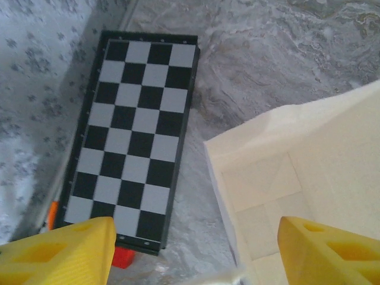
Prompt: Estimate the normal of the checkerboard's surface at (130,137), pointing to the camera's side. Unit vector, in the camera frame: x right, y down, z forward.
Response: (-0.16, -0.18, -0.97)

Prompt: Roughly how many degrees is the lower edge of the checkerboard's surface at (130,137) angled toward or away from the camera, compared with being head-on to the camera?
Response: 13 degrees toward the camera

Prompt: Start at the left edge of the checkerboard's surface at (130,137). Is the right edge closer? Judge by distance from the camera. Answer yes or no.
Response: yes

